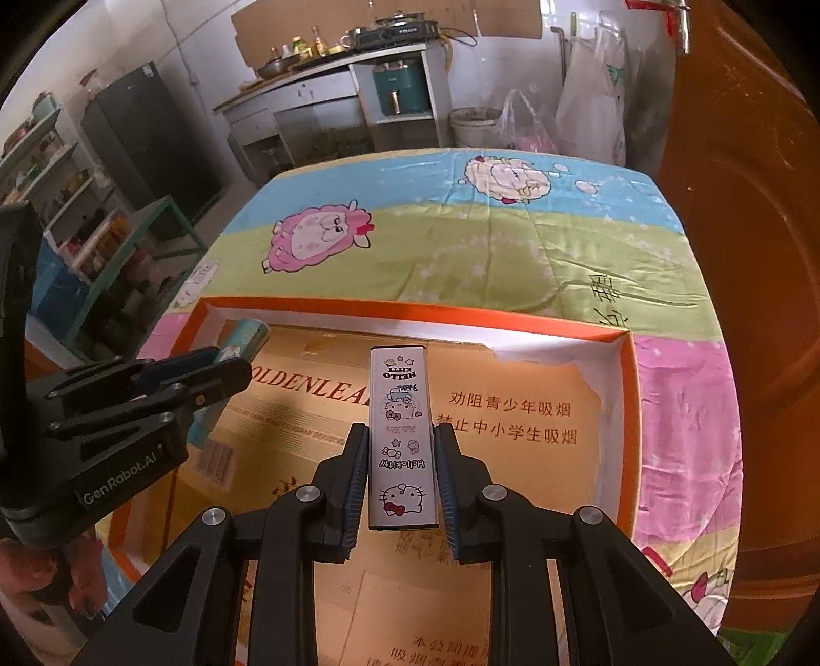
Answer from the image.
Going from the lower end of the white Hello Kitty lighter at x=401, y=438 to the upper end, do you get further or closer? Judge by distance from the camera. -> further
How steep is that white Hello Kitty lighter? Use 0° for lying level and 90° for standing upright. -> 1 degree
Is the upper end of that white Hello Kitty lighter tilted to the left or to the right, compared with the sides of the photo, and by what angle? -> to the left by 1 degree
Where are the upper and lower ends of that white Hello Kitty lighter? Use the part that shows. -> x=399, y=346 and x=403, y=529
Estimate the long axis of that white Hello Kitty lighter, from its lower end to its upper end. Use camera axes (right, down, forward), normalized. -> (-0.04, -0.80, 0.60)
